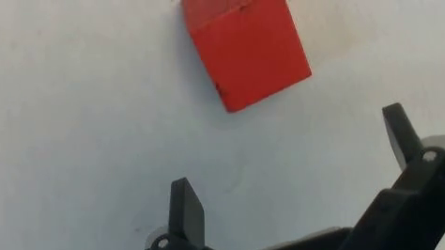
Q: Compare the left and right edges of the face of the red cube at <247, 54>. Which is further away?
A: Right.
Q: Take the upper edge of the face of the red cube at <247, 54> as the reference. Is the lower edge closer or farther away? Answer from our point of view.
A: Farther away.
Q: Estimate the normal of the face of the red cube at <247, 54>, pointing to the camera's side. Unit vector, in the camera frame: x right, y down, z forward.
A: x=0.12, y=0.47, z=-0.88
